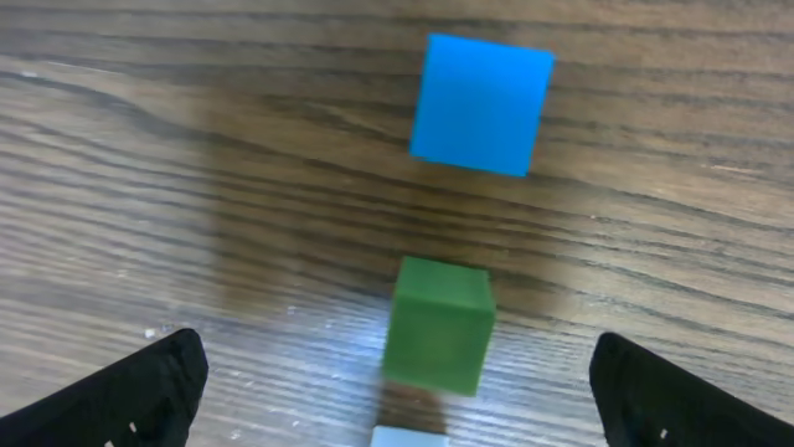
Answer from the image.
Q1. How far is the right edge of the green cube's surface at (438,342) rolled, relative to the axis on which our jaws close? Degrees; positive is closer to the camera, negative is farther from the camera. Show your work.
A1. Normal (right, down, forward): x=-0.08, y=0.24, z=-0.97
Line between the fingertips: x=1.00, y=0.02, z=0.00
Result: 4

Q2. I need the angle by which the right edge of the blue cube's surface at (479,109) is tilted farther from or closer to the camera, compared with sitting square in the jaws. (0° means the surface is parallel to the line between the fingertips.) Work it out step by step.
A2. Normal (right, down, forward): x=-0.13, y=0.20, z=-0.97
Line between the fingertips: x=1.00, y=0.02, z=0.00
Result: Closer to the camera by 7°

